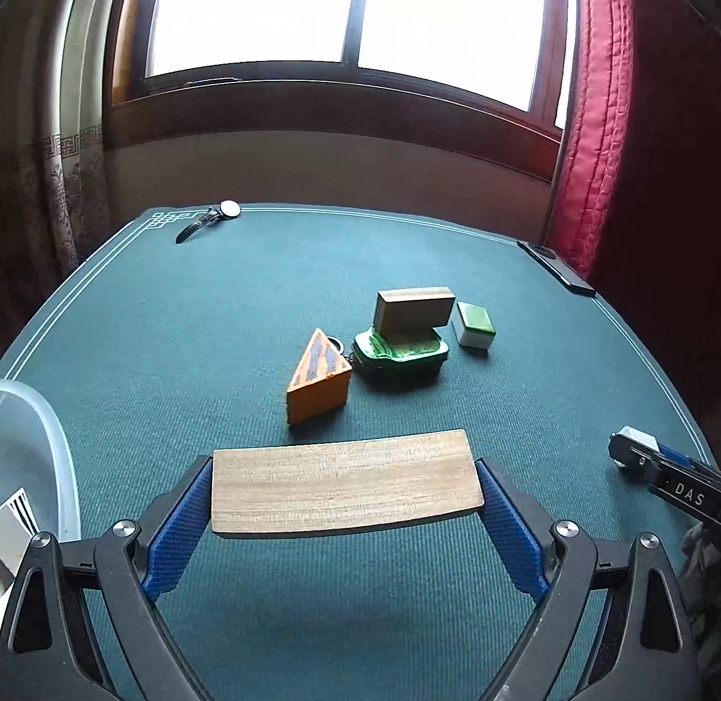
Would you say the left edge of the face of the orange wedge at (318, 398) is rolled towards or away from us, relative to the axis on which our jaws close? towards
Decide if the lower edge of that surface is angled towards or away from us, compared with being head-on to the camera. away
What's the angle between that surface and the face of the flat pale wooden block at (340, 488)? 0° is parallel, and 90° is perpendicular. 84 deg
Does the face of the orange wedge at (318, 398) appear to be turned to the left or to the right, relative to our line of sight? right
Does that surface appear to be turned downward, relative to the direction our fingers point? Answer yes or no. yes
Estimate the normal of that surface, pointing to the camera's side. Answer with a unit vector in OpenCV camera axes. [0.56, 0.58, -0.58]
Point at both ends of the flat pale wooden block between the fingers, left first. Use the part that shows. (208, 496) and (479, 464)
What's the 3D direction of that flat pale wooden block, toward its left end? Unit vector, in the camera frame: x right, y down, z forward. [-0.98, 0.08, -0.17]
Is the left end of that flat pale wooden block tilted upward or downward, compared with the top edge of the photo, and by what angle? 7 deg down
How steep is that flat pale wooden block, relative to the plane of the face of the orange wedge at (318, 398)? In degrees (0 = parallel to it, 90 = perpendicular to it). 24 deg
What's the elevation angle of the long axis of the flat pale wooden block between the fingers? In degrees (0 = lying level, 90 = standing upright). 6 deg
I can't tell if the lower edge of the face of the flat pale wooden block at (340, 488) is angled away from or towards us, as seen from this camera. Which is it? towards
